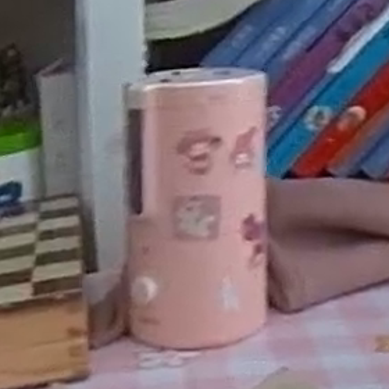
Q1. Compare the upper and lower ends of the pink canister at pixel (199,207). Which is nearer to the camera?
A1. upper

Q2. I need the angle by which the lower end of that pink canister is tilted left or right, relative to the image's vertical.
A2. 0°

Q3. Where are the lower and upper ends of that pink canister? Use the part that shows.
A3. (201,347) and (201,69)

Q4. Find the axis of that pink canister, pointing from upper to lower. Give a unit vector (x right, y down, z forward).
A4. (0.03, 0.97, 0.22)

